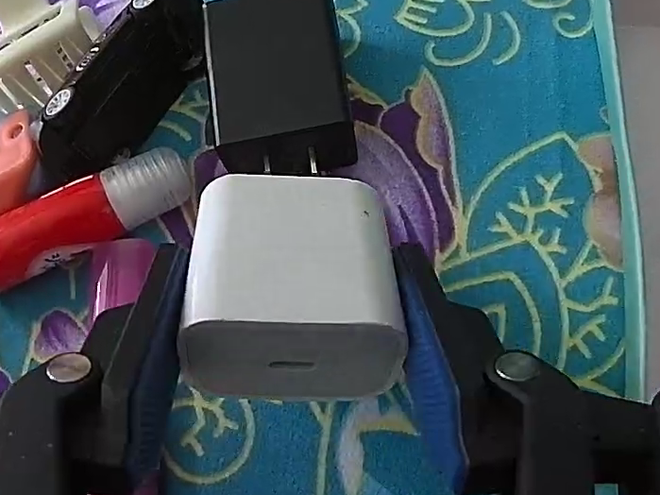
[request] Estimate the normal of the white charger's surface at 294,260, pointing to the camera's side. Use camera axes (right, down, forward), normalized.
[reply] (0.04, -0.65, -0.76)
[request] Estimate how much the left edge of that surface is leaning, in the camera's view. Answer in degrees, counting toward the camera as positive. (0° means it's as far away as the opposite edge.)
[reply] 0
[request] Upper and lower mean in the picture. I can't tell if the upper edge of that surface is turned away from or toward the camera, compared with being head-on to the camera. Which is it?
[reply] away from the camera
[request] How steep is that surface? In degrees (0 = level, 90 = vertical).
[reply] 22 degrees
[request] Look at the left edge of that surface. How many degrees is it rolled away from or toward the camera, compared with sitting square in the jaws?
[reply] away from the camera by 1 degree
